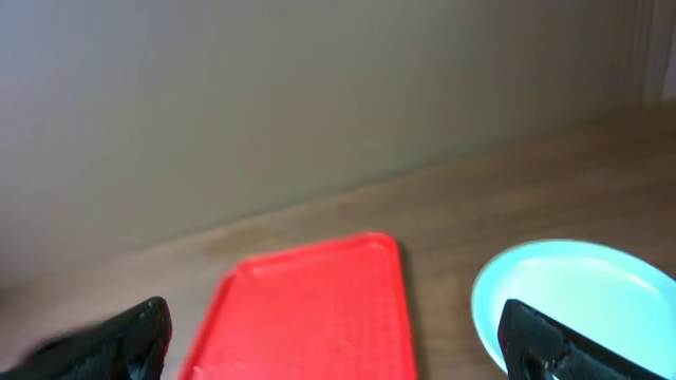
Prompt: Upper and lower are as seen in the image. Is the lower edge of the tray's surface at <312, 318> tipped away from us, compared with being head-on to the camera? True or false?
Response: False

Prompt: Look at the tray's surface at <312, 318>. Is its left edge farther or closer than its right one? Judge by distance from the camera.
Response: Farther

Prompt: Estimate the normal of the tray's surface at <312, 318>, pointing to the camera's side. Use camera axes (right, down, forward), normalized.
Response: (-0.32, -0.81, -0.49)

